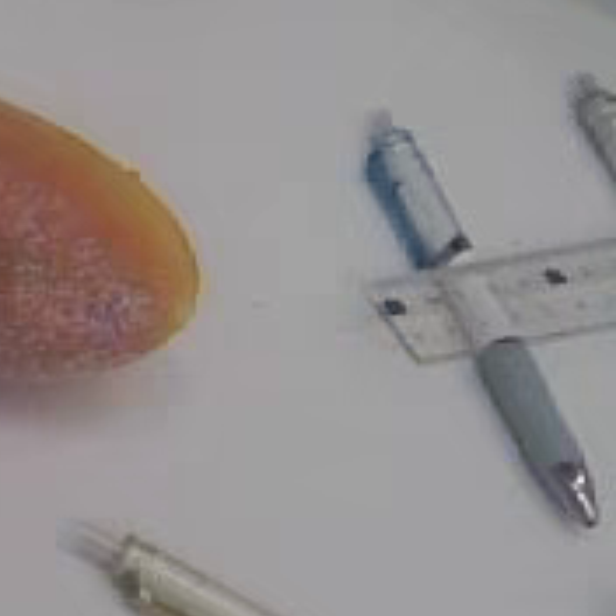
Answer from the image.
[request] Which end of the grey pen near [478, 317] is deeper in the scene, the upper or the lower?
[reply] the upper end
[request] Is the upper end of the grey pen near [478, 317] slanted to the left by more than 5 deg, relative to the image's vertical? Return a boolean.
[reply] true
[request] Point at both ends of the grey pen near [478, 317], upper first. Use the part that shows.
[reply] [368, 119] and [593, 526]
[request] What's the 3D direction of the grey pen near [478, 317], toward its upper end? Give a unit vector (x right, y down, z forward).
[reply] x=-0.32, y=-0.74, z=0.59
